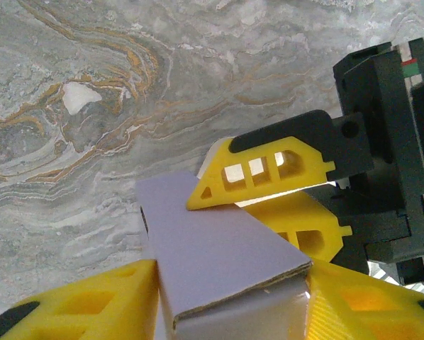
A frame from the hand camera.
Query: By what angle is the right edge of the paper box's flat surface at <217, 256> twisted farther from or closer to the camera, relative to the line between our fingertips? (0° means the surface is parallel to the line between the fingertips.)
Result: 7 degrees closer to the camera
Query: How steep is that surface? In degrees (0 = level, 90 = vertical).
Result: 88 degrees
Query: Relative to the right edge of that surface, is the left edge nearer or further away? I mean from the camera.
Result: Further away
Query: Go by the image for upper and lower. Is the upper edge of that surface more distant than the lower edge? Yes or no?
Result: Yes
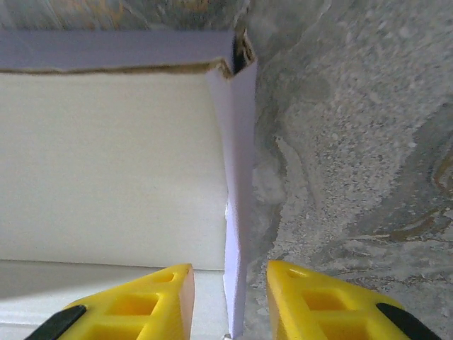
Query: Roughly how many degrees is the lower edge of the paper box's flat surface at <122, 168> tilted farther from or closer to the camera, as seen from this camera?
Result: 39 degrees farther from the camera
